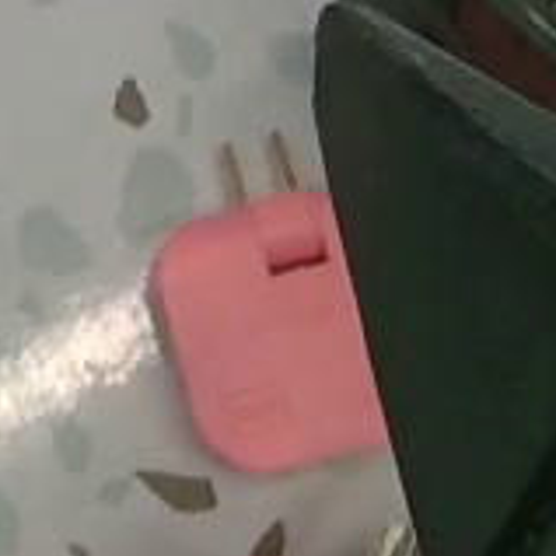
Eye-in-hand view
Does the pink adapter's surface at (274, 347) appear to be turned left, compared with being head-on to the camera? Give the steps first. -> Normal (right, down, forward): x=0.19, y=-0.19, z=-0.96
Result: nope
